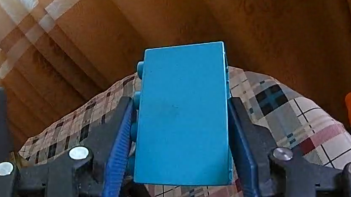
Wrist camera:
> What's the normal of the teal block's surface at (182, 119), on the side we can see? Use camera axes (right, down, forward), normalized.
x=-0.21, y=-0.32, z=-0.92
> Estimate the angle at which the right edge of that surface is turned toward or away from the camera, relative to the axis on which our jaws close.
12° toward the camera
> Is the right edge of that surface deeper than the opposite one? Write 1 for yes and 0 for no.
0
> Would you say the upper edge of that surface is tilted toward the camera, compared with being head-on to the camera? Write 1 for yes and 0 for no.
0
